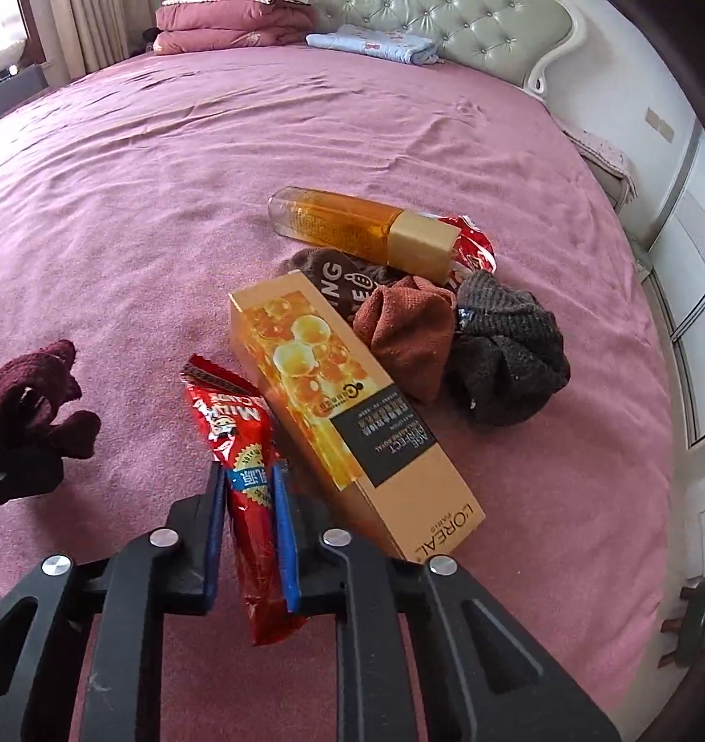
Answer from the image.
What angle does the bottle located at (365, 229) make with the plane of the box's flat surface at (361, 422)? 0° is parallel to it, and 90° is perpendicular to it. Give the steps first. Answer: Ends: right (460, 261); left (267, 206)
Axis, left to right (right, down, forward): [0.86, 0.42, -0.30]
Other normal: [0.21, -0.49, -0.85]
Result: 13°
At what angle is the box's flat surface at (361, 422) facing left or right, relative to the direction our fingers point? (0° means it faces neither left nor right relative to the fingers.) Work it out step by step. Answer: Normal (right, down, forward): [0.21, -0.49, -0.85]
Fingers: [-0.29, -0.22, 0.93]
Result: 5° left
